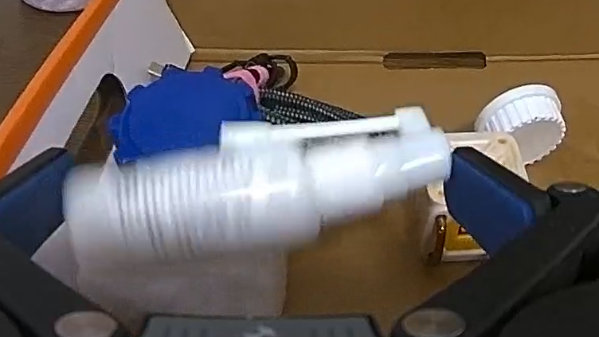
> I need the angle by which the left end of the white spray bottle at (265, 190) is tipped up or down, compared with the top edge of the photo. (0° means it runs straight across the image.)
down by 13 deg
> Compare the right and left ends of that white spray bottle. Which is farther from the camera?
the right end
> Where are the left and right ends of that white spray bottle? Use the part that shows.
(66, 230) and (462, 136)
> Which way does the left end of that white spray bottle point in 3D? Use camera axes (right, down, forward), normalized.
(-0.93, 0.23, -0.30)
